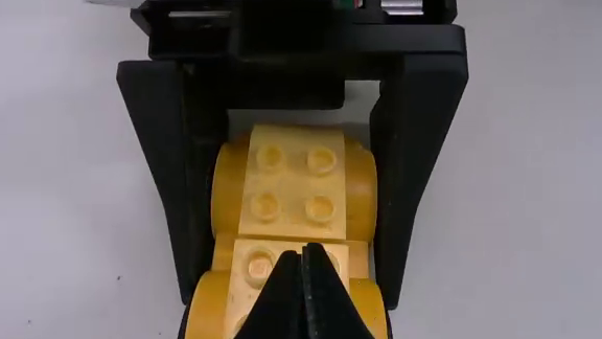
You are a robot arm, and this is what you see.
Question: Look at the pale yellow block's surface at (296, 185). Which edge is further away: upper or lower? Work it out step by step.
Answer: Normal (right, down, forward): (0.03, -0.42, -0.91)
Result: the upper edge

